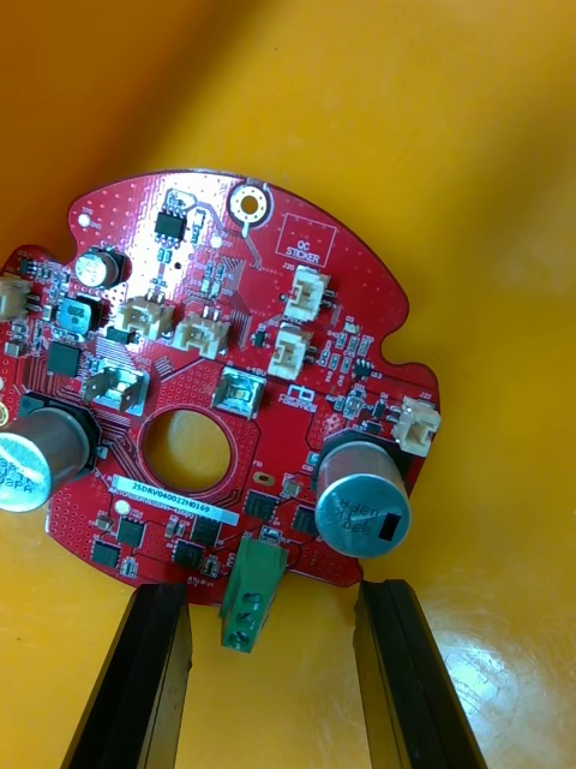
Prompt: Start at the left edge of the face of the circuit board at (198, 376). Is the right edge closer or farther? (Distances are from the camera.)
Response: Closer

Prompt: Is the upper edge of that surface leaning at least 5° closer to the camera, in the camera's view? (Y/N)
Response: Y

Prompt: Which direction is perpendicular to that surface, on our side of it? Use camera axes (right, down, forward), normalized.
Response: (-0.08, 0.28, -0.96)

